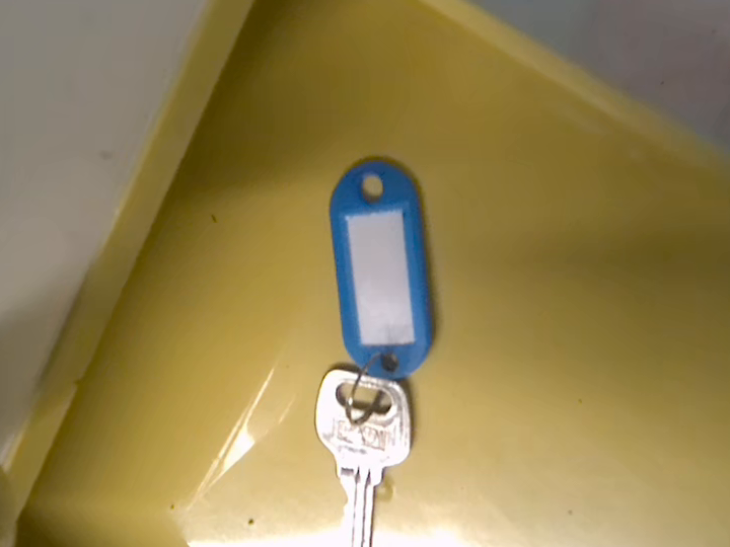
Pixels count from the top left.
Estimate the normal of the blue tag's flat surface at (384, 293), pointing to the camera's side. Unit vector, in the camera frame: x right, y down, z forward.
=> x=-0.27, y=0.16, z=-0.95
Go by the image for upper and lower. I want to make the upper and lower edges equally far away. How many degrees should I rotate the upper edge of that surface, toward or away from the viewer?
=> Turn it 11° away from the viewer
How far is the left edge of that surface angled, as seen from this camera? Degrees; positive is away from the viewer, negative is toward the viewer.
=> 14
